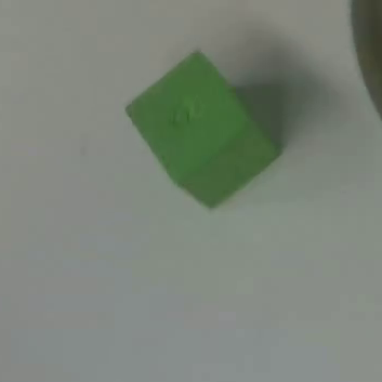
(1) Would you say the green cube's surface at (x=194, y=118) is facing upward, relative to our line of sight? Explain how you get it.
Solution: Normal (right, down, forward): (-0.35, -0.28, -0.89)
Result: yes
